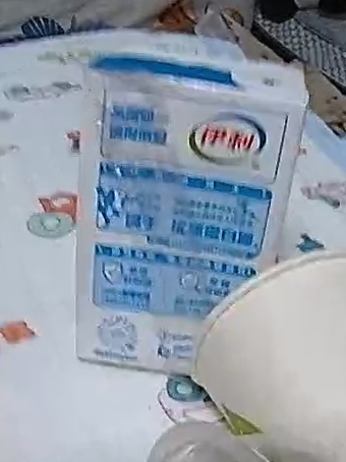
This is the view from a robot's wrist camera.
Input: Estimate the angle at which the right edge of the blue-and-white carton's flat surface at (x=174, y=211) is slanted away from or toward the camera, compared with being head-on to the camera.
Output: Toward by 10°
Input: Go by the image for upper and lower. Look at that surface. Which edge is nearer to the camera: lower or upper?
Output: Upper
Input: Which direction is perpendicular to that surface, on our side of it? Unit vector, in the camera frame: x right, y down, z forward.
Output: (-0.16, 0.46, -0.87)
